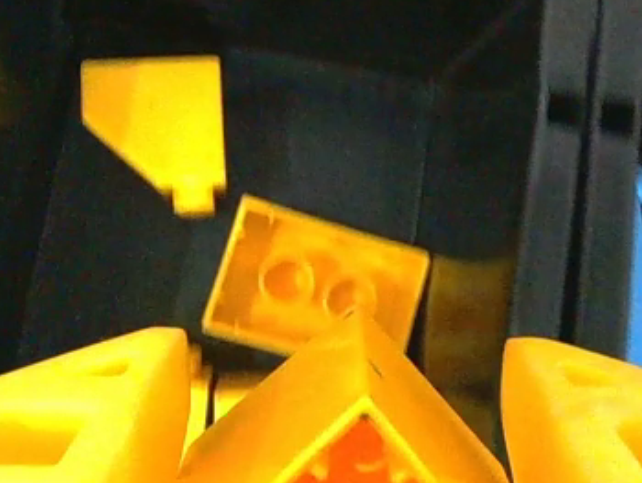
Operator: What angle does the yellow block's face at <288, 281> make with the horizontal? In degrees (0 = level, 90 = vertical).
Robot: 1°
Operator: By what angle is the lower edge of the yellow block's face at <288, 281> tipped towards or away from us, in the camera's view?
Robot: 0°
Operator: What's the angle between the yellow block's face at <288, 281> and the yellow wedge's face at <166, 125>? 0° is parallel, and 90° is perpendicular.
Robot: 5°
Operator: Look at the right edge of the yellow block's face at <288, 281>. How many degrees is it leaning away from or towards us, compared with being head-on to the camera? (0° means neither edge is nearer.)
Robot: 2° away
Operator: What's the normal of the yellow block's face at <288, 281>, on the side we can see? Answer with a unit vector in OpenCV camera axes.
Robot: x=0.08, y=-0.05, z=-1.00
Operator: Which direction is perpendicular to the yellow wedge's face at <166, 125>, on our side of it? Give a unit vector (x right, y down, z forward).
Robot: x=0.13, y=0.02, z=-0.99
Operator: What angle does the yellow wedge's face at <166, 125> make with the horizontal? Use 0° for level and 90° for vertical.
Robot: 5°
